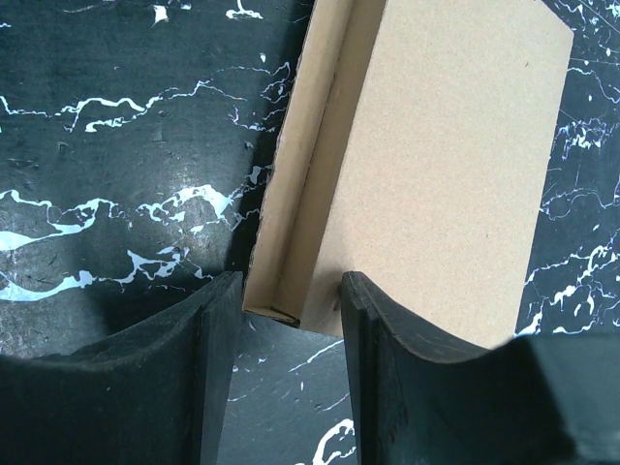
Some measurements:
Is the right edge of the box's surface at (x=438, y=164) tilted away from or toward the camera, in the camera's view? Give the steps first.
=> Normal (right, down, forward): (0.47, 0.02, -0.88)
Result: Away
